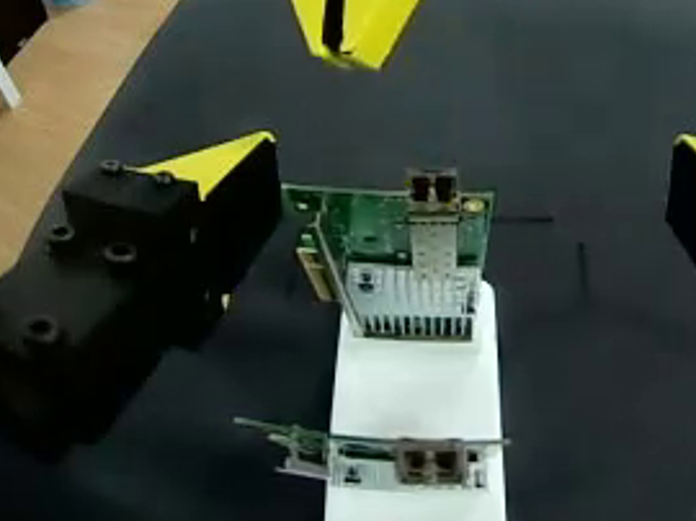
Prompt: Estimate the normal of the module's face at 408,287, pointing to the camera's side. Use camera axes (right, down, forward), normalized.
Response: (-0.11, 0.88, -0.45)

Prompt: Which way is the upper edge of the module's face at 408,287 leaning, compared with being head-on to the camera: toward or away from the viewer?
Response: Toward the viewer

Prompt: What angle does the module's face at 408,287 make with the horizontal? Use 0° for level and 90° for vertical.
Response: 88 degrees

